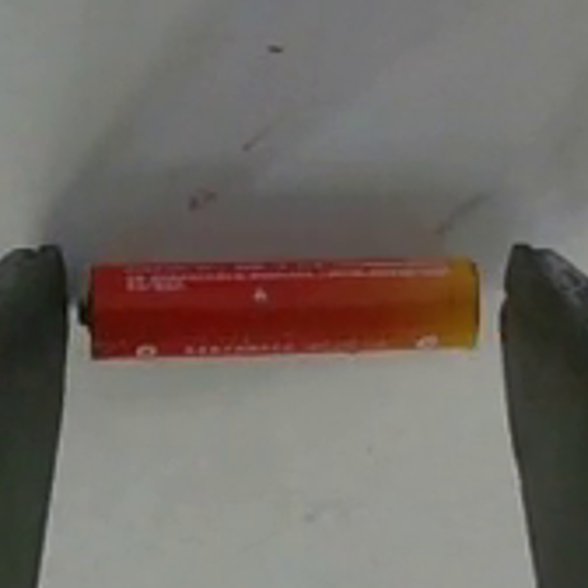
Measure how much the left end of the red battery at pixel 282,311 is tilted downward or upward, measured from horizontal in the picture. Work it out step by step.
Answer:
Ends: left 85,319; right 479,302
Result: downward by 3 degrees
